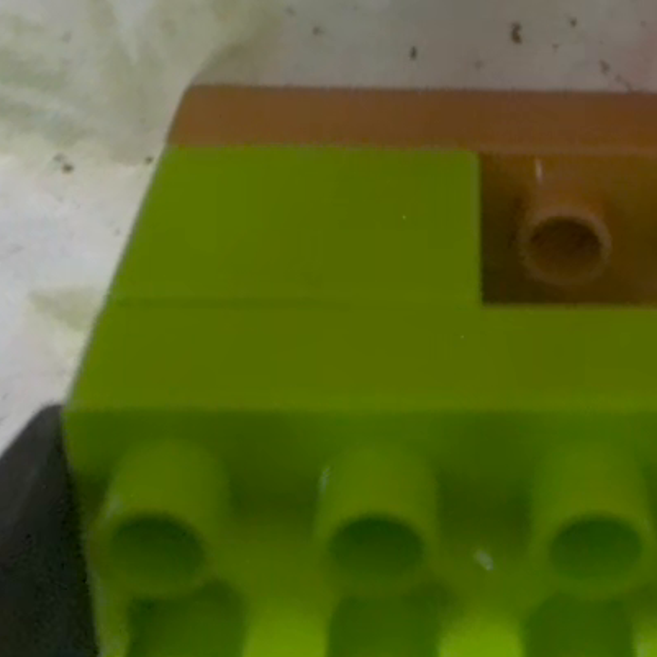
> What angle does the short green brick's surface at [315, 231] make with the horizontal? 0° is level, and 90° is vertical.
90 degrees.
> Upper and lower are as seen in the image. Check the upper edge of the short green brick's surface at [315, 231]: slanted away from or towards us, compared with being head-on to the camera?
Away.
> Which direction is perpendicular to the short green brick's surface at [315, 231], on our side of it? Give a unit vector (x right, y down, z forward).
(-0.05, -0.72, -0.70)
